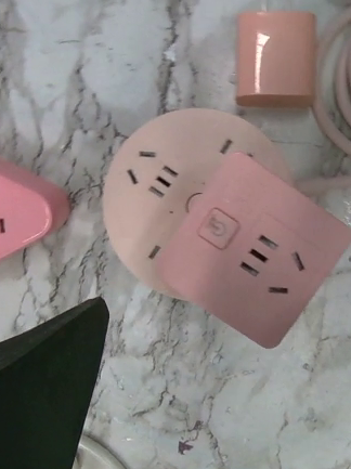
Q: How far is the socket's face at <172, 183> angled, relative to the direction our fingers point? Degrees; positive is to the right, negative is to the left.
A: 2
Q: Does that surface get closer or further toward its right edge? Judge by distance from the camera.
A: closer
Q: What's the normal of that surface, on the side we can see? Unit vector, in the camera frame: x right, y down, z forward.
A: (-0.14, 0.08, -0.99)
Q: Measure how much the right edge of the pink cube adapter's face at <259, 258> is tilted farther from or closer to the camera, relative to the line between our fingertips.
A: 3 degrees farther
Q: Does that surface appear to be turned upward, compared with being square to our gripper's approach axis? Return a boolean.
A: true
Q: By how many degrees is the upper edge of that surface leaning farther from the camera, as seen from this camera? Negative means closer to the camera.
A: -8
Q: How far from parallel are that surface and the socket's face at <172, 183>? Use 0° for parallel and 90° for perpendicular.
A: 1 degree
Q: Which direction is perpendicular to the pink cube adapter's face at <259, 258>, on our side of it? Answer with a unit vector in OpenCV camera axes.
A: (-0.12, 0.08, -0.99)
